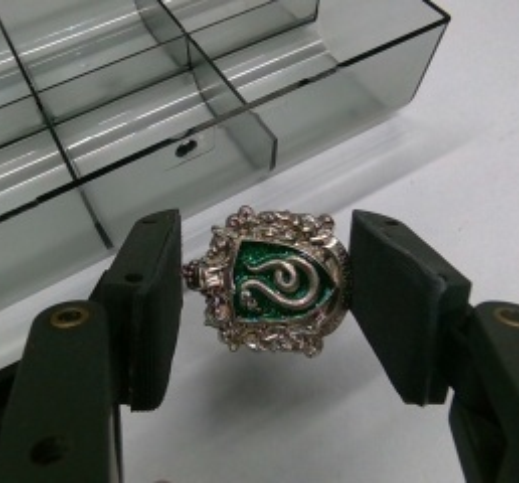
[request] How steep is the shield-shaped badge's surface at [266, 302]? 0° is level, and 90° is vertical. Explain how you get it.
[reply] Normal (right, down, forward): [0.03, -0.10, -0.99]
Up: [0.02, -0.47, -0.88]
Result: 22 degrees.
